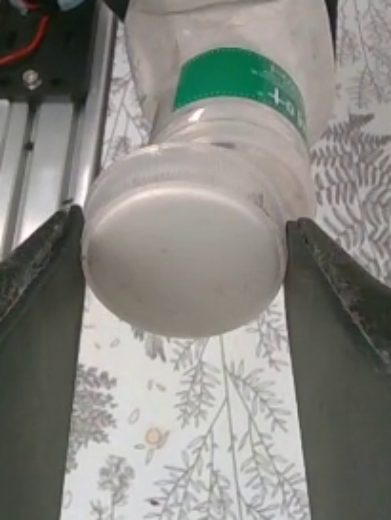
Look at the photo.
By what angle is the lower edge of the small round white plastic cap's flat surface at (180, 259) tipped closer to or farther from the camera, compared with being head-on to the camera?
39° farther from the camera.
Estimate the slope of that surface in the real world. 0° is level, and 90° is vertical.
60°.
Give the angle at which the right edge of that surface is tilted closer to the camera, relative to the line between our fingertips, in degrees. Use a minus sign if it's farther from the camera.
0
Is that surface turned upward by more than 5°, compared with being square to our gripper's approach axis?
Yes.
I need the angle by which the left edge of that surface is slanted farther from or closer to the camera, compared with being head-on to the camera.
2° farther from the camera.
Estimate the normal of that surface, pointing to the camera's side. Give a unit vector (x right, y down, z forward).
x=-0.01, y=0.63, z=-0.77
